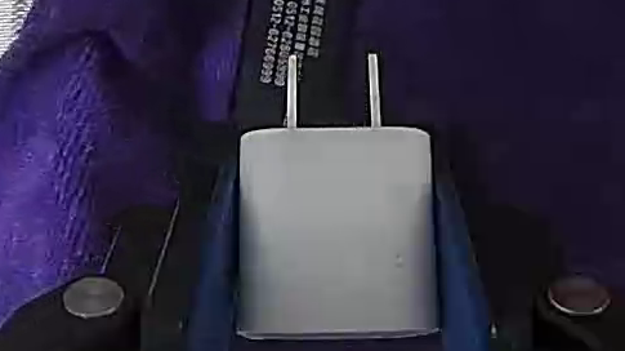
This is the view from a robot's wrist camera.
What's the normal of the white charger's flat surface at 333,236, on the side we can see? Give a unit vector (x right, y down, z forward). x=-0.02, y=-0.02, z=-1.00
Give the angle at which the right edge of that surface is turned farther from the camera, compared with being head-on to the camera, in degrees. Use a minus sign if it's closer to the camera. 0
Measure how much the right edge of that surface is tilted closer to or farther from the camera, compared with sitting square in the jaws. 1° closer.
